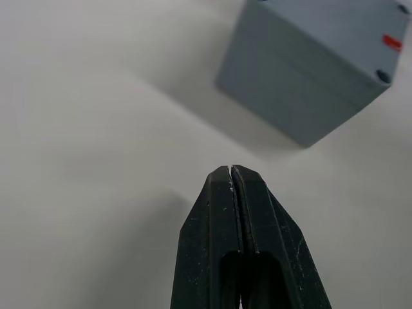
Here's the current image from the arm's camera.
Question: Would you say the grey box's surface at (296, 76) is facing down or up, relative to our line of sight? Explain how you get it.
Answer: Normal (right, down, forward): x=-0.47, y=0.71, z=-0.52
Result: down

